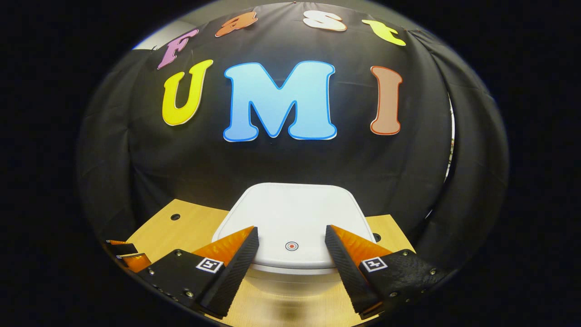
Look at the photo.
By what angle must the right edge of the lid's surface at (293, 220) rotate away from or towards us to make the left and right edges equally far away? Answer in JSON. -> {"turn": "none", "degrees": 0}
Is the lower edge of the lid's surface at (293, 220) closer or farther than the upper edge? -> closer
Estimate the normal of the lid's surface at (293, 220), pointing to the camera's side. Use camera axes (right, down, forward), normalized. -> [-0.01, -0.94, -0.33]
